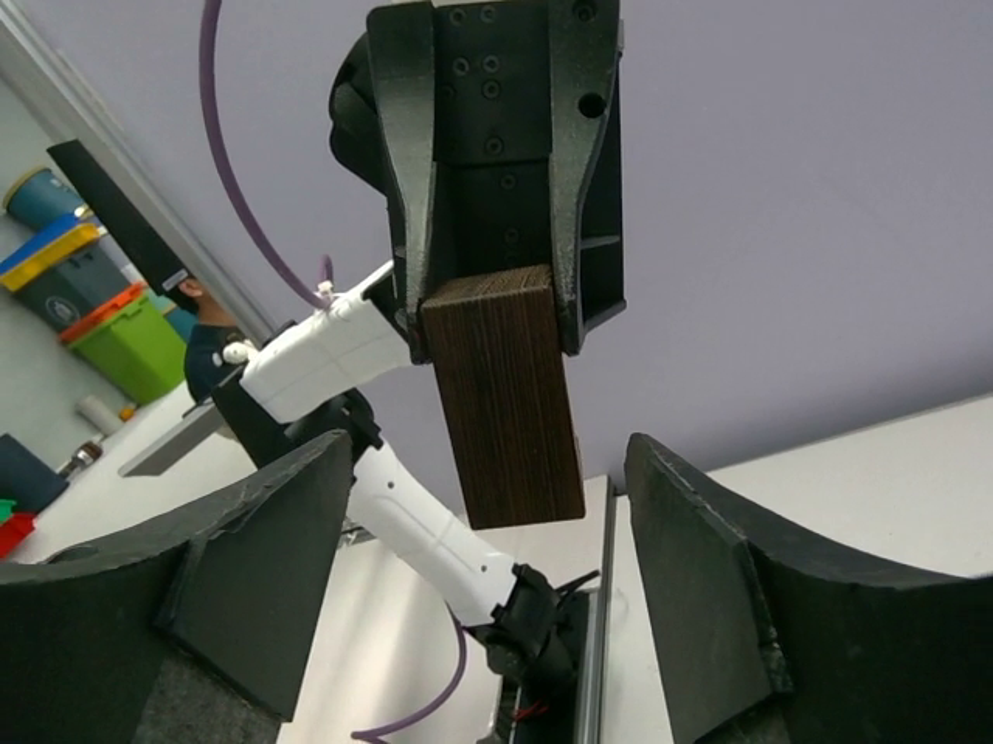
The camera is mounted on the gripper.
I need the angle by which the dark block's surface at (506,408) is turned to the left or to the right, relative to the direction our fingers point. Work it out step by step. Normal (right, down, forward): (-0.09, 0.35, -0.93)
Fingers: (0.02, -0.77, 0.64)
Result: 4° left
